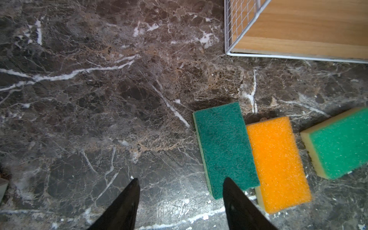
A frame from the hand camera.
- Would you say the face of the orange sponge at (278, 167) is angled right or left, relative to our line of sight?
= right
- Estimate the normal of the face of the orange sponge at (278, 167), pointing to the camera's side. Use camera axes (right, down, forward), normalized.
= (0.10, -0.09, -0.99)
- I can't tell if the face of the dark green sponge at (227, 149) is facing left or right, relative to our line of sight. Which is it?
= right
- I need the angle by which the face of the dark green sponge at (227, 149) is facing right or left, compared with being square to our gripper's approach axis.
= 5° right
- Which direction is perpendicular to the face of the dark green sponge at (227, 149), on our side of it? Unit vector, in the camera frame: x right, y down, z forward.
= (0.11, -0.10, -0.99)
